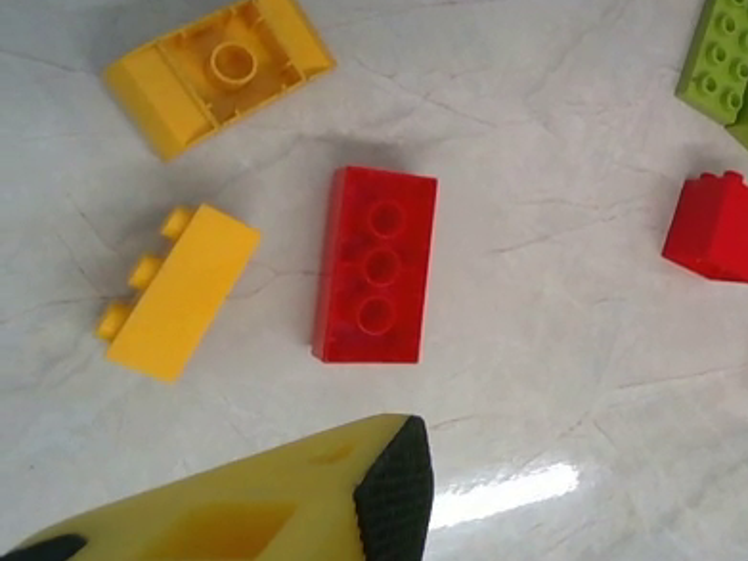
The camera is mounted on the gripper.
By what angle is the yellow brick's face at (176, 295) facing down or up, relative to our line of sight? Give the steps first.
Normal (right, down, forward): [0.27, 0.07, -0.96]
Result: 5° down
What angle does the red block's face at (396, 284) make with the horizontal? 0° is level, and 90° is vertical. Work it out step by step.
Normal (right, down, forward): [0.22, 0.06, -0.97]
Up: [0.28, 0.07, -0.96]
Result: 3°
